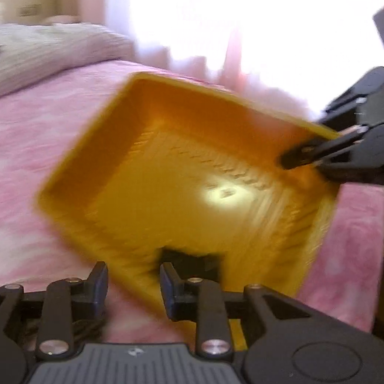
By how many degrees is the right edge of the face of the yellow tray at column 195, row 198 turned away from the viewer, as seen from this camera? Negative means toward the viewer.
-10
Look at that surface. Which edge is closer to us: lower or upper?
The lower edge.
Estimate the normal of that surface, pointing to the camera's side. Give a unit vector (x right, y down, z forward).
x=-0.17, y=-0.44, z=-0.88
